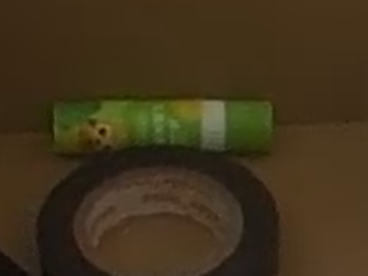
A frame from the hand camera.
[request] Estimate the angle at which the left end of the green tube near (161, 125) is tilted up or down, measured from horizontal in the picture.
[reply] 0°
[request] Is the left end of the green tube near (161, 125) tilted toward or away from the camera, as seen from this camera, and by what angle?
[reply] 2° away from the camera
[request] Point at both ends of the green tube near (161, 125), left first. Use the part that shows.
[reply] (50, 124) and (272, 126)
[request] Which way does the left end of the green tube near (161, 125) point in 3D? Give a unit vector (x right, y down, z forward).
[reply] x=-1.00, y=-0.01, z=0.02
